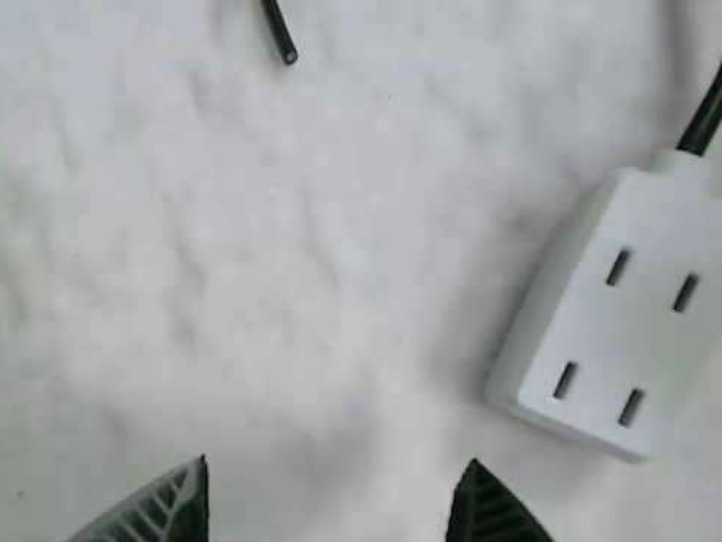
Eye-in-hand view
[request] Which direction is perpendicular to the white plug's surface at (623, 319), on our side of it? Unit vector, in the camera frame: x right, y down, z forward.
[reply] x=-0.06, y=-0.13, z=-0.99
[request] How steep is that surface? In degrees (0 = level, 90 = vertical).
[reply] 1 deg
